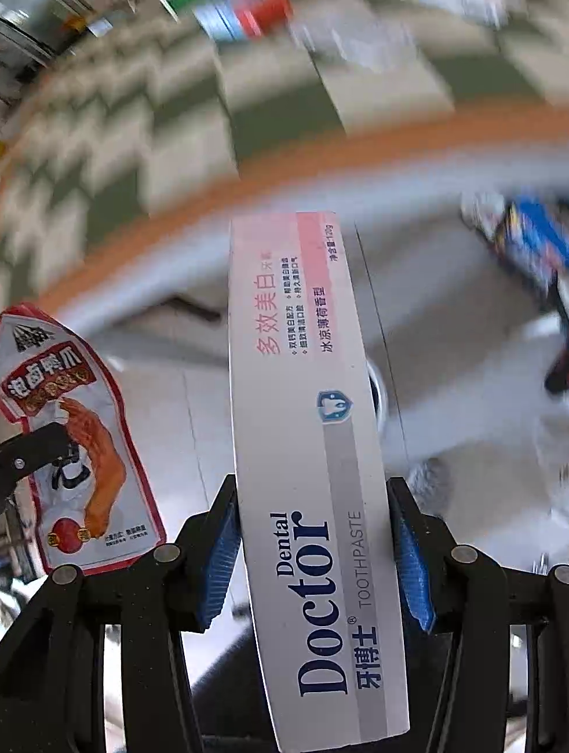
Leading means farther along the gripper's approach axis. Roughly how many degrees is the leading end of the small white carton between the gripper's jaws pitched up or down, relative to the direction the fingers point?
Up by 59°

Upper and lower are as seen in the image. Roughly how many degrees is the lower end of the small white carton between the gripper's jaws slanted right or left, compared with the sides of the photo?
Right by 8°

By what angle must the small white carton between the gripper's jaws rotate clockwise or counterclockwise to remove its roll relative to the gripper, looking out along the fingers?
Turn it clockwise by 9°

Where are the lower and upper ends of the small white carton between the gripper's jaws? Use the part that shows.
x=352, y=747 and x=280, y=211

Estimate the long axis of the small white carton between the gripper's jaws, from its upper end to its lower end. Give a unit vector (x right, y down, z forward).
[0.11, 0.94, -0.33]

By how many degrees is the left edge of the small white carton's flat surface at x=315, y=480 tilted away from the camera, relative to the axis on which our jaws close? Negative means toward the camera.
-1

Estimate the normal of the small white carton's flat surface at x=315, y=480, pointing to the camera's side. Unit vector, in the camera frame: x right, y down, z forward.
[-0.05, -0.33, -0.94]

